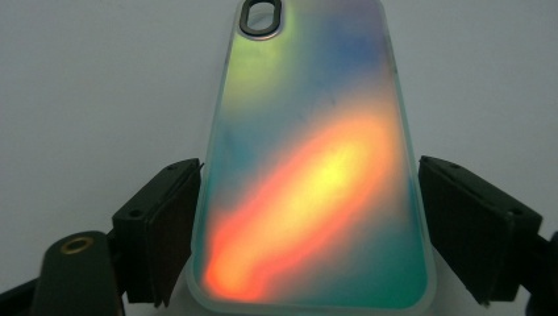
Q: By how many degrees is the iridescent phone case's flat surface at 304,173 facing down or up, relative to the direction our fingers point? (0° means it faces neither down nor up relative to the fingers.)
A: up by 45 deg
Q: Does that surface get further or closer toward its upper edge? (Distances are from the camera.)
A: further
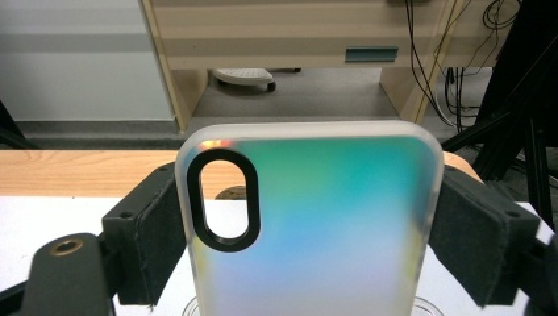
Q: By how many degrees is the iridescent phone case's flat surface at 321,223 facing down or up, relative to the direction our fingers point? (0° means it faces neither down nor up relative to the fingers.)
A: down by 4 deg
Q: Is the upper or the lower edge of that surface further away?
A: the lower edge
